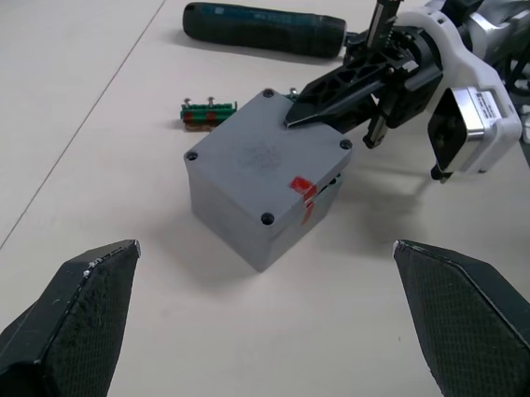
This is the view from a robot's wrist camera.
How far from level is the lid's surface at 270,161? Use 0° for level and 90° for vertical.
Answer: 9 deg
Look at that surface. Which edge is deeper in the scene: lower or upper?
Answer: Upper
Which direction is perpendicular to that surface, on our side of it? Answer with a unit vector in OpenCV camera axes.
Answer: [0.03, -0.54, -0.84]
